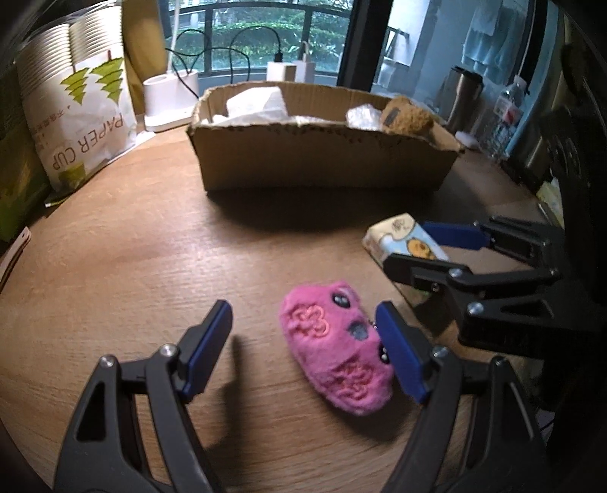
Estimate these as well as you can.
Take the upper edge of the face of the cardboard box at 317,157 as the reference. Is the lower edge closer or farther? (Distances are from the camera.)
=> farther
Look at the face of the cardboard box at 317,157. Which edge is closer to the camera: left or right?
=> left
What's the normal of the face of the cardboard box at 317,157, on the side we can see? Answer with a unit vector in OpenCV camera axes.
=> x=0.15, y=0.88, z=-0.45
